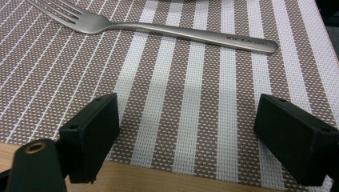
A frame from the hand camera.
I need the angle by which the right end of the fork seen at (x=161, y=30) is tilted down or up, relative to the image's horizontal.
Down by 8 deg
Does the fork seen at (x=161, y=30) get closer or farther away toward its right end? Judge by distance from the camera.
Closer
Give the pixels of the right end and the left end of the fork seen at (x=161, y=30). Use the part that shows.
(x=278, y=46) and (x=28, y=13)
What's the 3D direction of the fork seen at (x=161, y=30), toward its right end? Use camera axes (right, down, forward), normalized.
[0.98, 0.17, -0.11]
